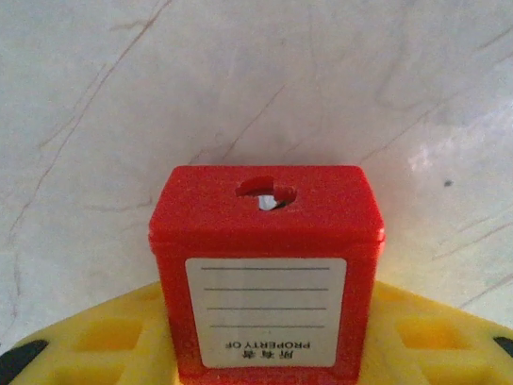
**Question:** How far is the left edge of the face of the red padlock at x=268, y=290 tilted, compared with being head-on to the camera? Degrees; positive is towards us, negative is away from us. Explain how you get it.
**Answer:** Normal (right, down, forward): (-0.04, 0.51, -0.86)
Result: -1

